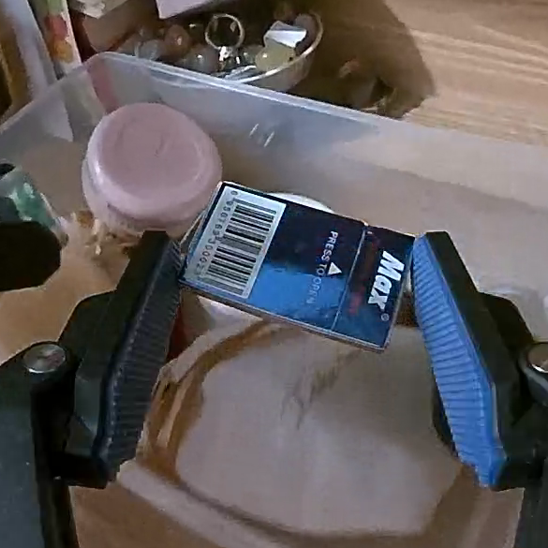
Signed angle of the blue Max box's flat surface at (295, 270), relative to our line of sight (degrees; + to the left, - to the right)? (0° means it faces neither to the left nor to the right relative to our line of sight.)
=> 0
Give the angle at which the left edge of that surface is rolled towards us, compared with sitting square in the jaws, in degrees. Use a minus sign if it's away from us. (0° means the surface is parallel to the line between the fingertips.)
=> 0
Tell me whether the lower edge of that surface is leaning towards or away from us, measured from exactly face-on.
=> towards
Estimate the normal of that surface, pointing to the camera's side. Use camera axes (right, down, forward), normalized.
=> (-0.03, -0.34, -0.94)
